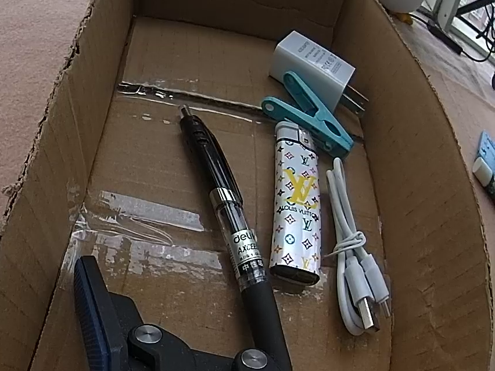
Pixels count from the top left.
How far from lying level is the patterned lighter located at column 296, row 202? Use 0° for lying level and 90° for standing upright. 4 degrees
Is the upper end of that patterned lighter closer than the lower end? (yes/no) No
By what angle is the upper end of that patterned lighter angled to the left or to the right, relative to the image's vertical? 1 degree to the left
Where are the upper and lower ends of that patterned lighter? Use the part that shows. column 291, row 120 and column 293, row 285
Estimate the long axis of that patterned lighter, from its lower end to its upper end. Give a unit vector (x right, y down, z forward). x=0.06, y=-0.76, z=0.65
